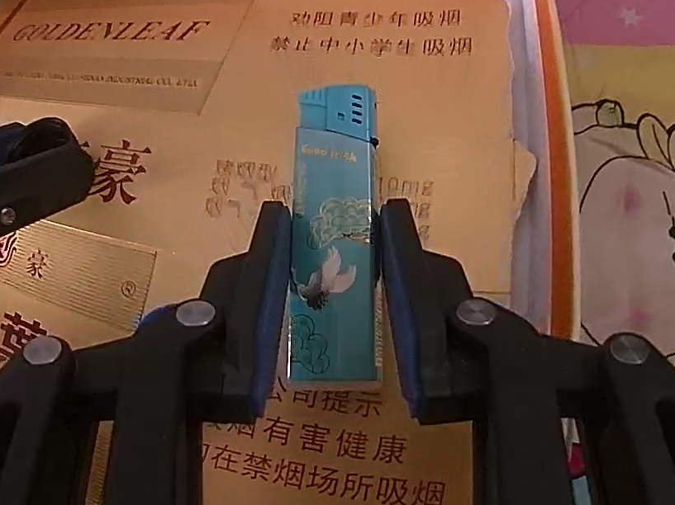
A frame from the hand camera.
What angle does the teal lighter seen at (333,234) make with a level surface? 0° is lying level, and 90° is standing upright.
6 deg
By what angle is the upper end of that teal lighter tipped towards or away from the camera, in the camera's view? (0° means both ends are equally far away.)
17 deg away from the camera
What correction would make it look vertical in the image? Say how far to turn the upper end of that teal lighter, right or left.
Turn it 2 deg left
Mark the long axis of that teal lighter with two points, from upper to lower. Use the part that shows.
(338,85) and (329,382)
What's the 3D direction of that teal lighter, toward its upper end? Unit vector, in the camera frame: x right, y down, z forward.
(0.03, -0.97, 0.23)
